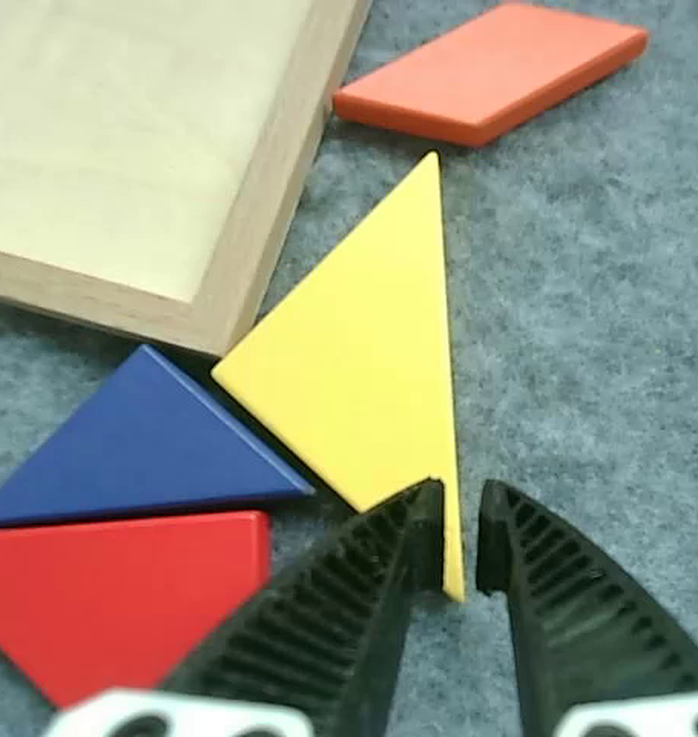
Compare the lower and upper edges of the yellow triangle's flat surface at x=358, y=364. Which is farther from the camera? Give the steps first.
Normal (right, down, forward): (-0.16, -0.23, -0.96)
Result: The upper edge
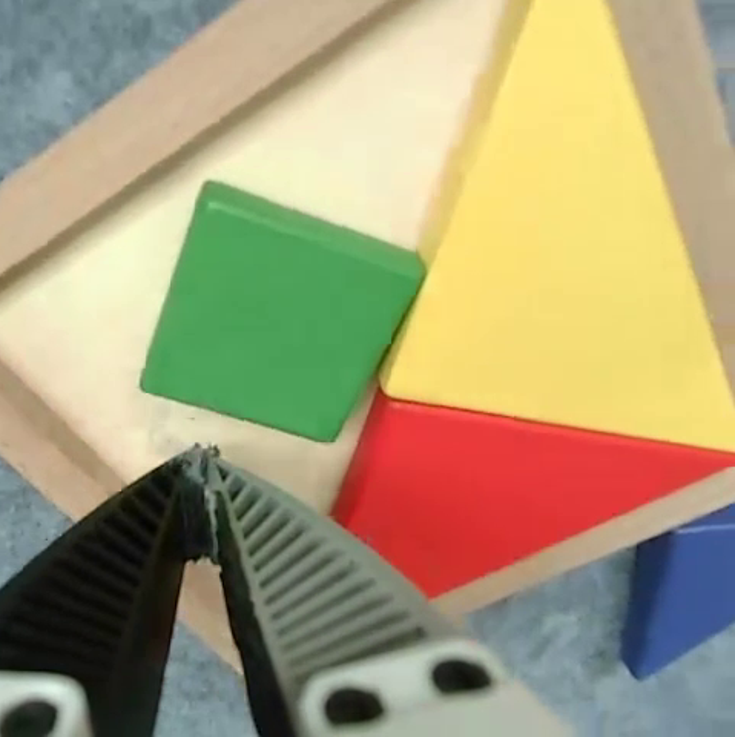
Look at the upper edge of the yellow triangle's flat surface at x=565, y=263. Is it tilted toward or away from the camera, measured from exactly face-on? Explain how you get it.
Normal (right, down, forward): (0.19, 0.52, -0.83)
Result: Toward the camera
